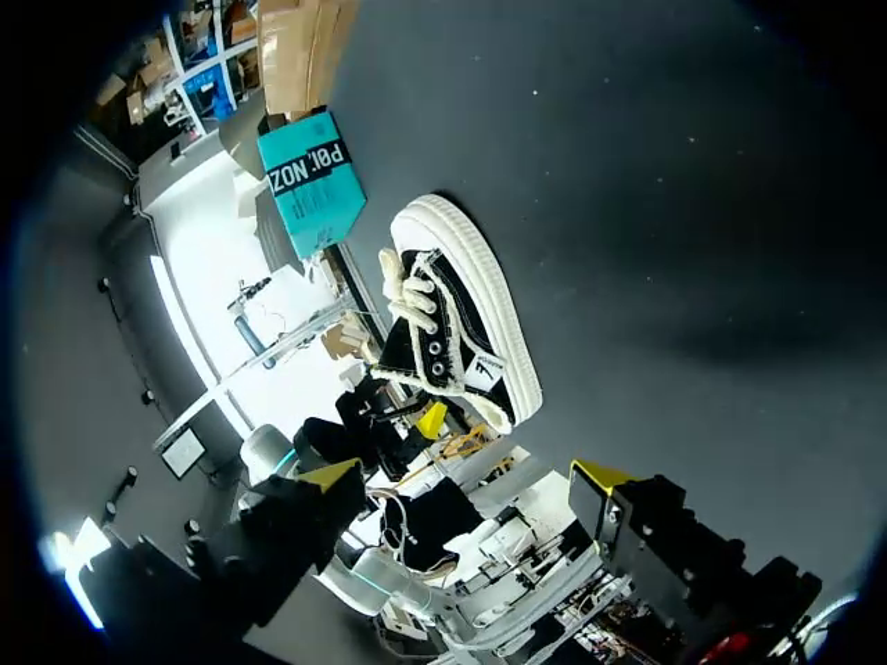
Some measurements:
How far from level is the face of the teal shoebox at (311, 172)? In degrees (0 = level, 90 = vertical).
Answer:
89 degrees
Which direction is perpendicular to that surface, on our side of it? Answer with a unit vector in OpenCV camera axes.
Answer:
(0.44, 0.10, -0.89)
